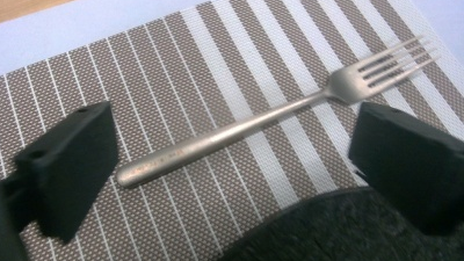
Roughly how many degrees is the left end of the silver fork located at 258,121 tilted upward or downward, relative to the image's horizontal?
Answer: 23° downward
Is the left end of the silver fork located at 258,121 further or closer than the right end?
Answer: closer
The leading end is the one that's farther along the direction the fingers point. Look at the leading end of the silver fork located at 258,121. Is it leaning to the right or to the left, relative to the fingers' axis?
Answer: to the right
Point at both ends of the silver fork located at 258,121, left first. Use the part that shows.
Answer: 117,180 and 432,49
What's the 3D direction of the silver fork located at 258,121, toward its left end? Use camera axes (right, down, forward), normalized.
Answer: [-0.90, 0.38, -0.21]
